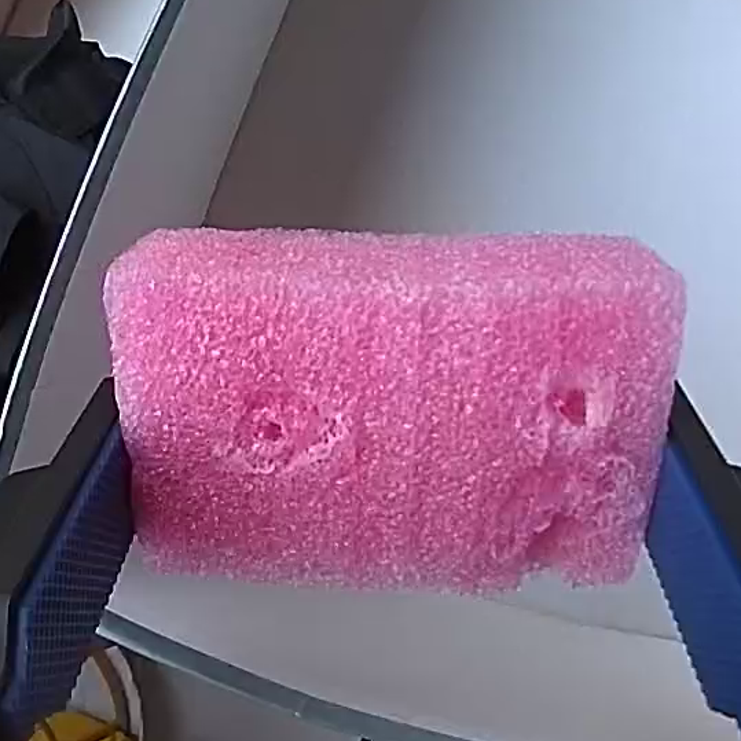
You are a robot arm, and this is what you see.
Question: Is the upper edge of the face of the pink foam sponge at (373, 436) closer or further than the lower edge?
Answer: Closer.

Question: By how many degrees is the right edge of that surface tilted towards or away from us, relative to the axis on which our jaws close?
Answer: Towards by 2 degrees.

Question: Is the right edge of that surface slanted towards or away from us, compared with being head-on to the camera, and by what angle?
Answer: Towards by 3 degrees.

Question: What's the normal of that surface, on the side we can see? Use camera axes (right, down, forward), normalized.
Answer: x=-0.05, y=0.40, z=-0.91

